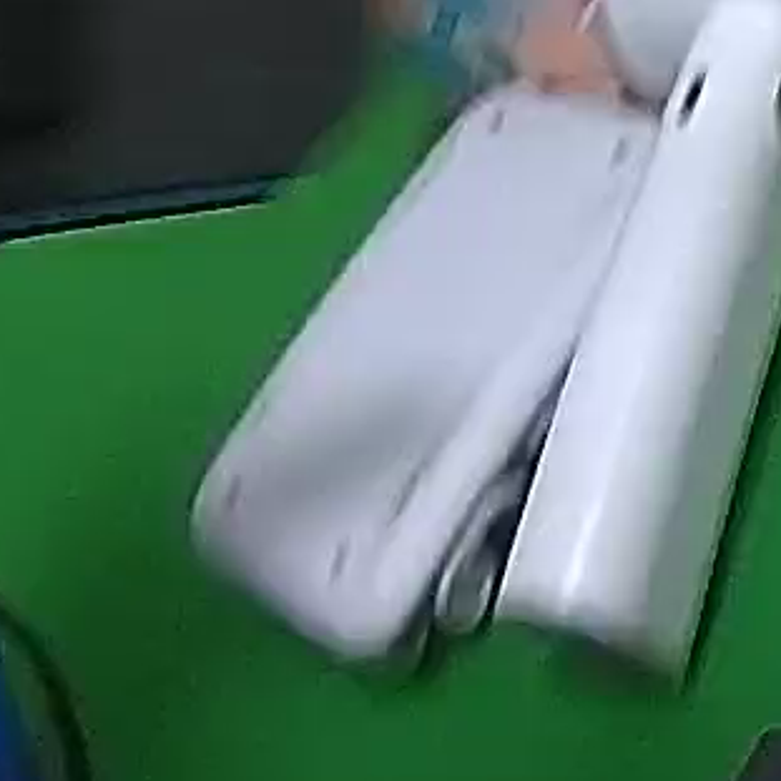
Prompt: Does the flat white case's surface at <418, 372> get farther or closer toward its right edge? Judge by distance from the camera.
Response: Closer.

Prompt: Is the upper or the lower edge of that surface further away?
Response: Upper.

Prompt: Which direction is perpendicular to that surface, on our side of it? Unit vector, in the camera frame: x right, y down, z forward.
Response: [-0.57, -0.53, -0.63]

